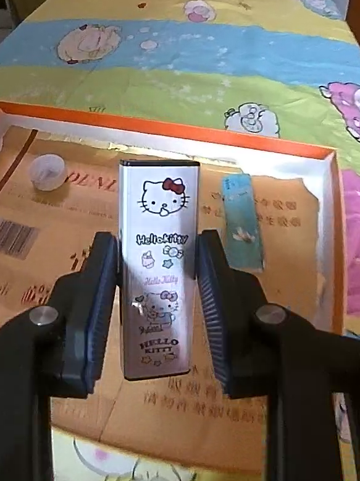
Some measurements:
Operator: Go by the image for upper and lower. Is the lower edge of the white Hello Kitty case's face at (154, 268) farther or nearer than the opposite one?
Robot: farther
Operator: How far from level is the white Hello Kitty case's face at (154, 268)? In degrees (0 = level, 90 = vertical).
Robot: 39°
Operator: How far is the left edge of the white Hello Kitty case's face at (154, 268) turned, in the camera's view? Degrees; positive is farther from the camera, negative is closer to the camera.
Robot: -5
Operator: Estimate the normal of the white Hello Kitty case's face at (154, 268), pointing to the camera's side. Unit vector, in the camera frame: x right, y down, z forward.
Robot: [0.15, 0.09, -0.99]
